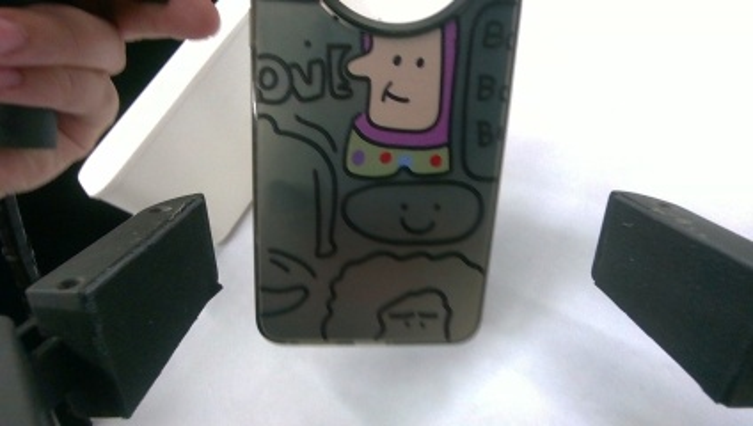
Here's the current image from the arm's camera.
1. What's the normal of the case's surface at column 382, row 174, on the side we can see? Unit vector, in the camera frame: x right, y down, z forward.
(0.09, 0.23, -0.97)
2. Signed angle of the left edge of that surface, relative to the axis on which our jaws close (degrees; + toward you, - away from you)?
5
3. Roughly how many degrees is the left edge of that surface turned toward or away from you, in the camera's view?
6 deg toward
